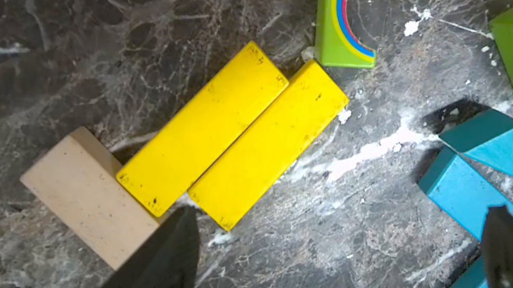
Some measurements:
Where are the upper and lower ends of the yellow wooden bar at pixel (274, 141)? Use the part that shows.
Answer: (331, 77) and (207, 216)
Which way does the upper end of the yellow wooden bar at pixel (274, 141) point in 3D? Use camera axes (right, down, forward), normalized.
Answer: (0.67, -0.69, -0.27)
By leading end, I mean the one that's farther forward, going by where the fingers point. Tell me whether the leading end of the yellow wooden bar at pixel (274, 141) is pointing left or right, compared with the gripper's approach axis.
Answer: right
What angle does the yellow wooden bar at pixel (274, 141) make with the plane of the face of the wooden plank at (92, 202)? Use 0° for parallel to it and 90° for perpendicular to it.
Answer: 0 deg
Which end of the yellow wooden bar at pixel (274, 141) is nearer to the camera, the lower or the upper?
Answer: upper
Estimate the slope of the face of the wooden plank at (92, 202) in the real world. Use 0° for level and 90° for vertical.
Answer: 0 deg
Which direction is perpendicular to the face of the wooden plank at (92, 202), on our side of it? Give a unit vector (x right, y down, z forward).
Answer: (-0.03, 0.34, -0.94)
